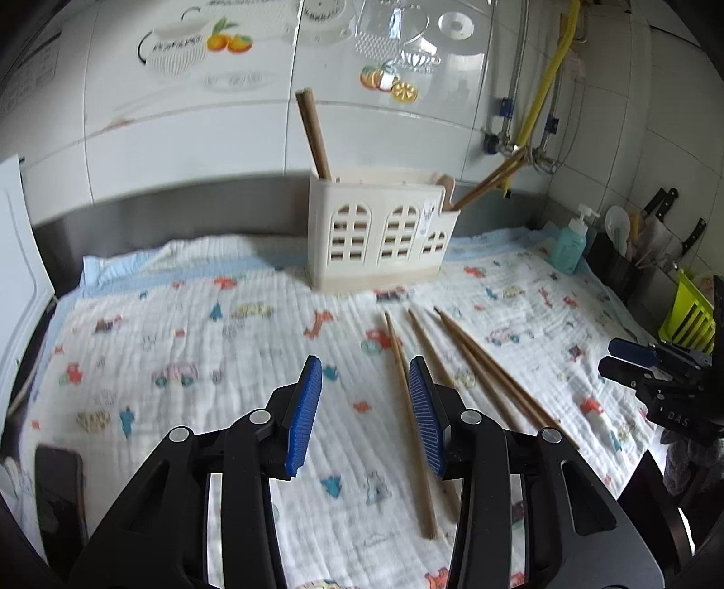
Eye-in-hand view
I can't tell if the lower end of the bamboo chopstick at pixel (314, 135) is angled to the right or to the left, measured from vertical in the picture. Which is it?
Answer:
Right
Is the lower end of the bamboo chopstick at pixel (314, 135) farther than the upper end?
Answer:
Yep
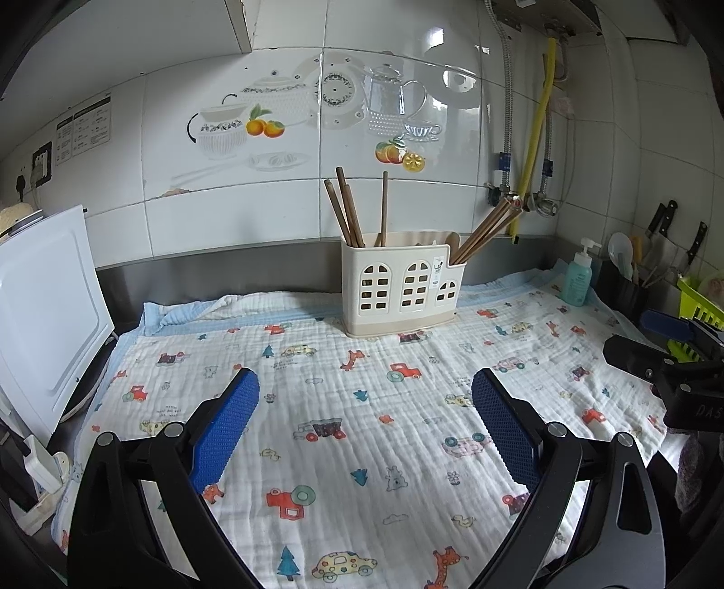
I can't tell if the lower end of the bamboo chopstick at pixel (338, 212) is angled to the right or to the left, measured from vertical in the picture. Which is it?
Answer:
Right
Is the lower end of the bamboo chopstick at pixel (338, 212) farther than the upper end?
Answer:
Yep
